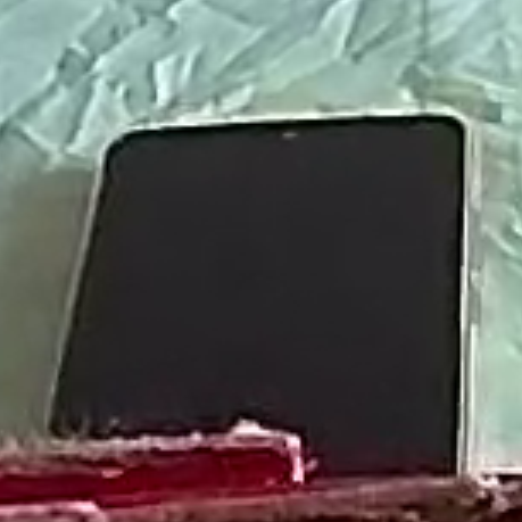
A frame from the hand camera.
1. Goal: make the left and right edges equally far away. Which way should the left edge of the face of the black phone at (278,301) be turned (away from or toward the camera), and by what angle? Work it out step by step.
Normal (right, down, forward): x=-0.10, y=-0.81, z=-0.58
Result: Turn it 9° toward the camera
